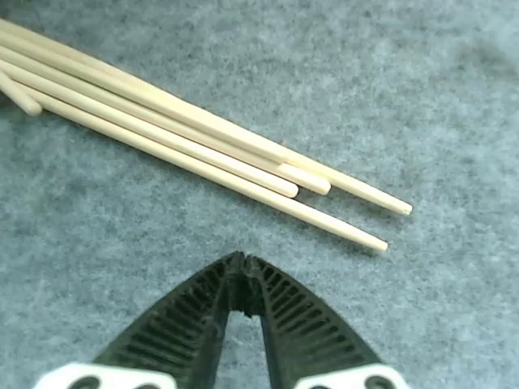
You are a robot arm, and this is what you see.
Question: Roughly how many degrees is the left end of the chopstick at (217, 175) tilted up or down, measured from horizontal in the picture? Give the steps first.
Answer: Ends: left (18, 90); right (386, 248)
Result: 23 deg up.

